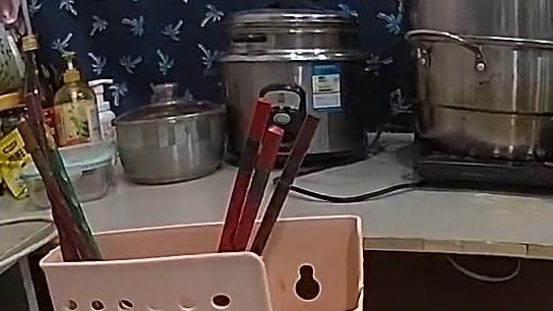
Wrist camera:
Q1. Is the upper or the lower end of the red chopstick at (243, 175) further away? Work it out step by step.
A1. Ends: upper (265, 99); lower (223, 252)
Axis, lower to upper (right, down, forward): [0.26, -0.91, -0.33]
Result: Lower.

